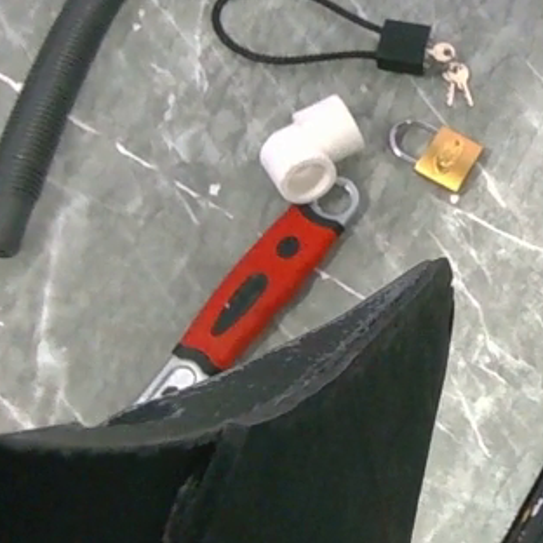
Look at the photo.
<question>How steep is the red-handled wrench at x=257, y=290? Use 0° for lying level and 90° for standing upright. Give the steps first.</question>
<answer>Ends: lower x=151, y=412; upper x=351, y=183
Axis, upper to lower (right, down, forward): (-0.62, 0.77, -0.11)
Up: (-0.15, -0.25, -0.96)
Result: 0 degrees</answer>
